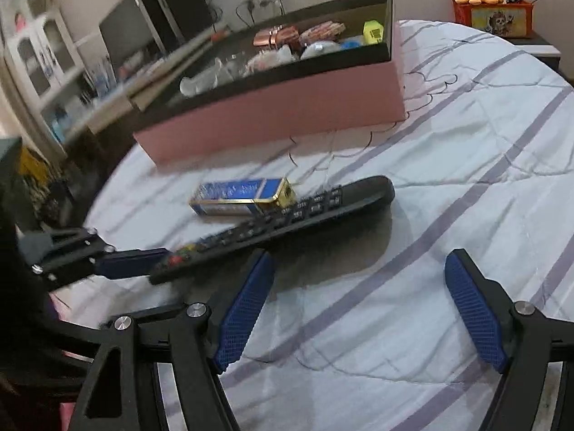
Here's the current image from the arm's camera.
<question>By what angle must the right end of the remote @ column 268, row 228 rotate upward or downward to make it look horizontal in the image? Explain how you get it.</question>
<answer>Ends: right column 391, row 181; left column 146, row 272
Result: Turn it 20 degrees downward</answer>
